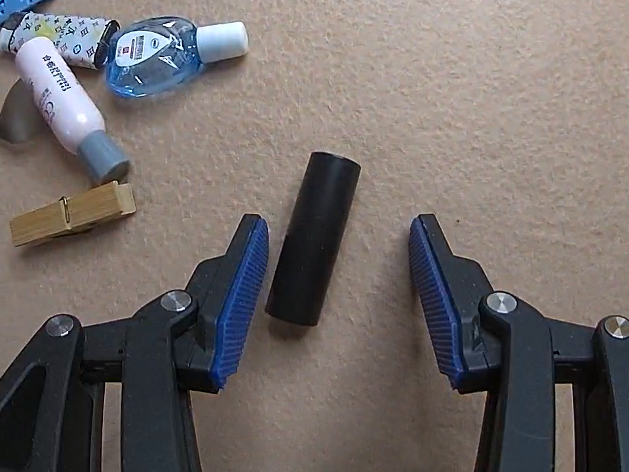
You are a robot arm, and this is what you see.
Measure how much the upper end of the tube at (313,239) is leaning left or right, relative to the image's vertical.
Right by 18°.
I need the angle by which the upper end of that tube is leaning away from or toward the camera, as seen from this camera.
Toward the camera by 1°.
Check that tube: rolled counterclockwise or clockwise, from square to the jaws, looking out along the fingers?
Clockwise.
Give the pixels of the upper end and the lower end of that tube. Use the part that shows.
(340,156) and (286,322)
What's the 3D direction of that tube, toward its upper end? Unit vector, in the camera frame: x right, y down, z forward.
x=0.31, y=-0.95, z=-0.01
